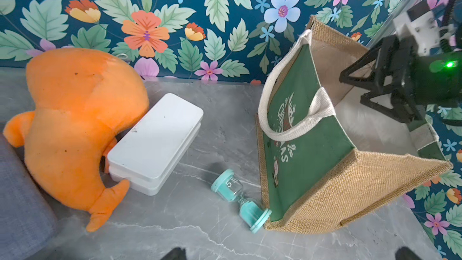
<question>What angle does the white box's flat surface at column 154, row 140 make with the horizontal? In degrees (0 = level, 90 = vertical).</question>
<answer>2 deg</answer>
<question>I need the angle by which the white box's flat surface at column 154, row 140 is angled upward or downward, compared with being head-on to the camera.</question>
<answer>31 deg up</answer>
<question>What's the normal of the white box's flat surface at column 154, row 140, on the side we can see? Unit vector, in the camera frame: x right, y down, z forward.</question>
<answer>x=0.29, y=-0.55, z=-0.78</answer>
